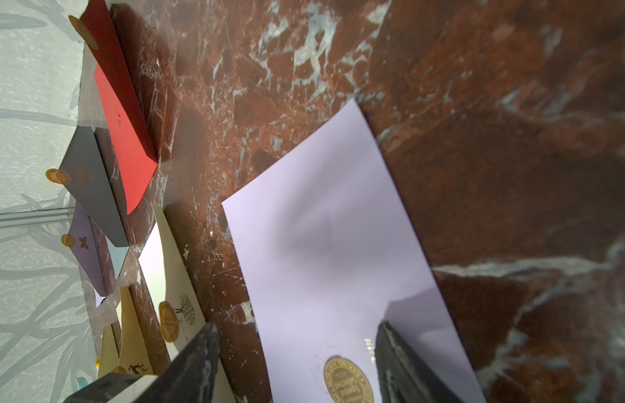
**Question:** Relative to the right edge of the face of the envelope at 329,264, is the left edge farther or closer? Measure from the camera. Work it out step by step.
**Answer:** Normal (right, down, forward): x=-0.56, y=0.08, z=-0.82
Result: farther

